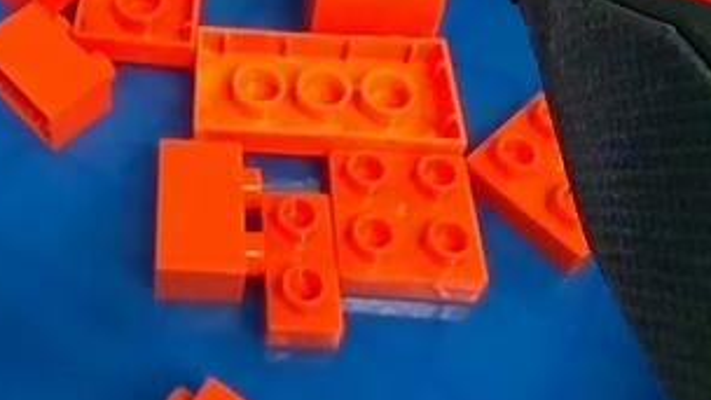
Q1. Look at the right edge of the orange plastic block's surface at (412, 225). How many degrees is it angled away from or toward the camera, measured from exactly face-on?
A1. 11° away.

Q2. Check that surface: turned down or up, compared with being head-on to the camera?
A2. Up.

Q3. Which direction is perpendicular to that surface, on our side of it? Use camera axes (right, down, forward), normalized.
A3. x=0.13, y=-0.46, z=-0.88

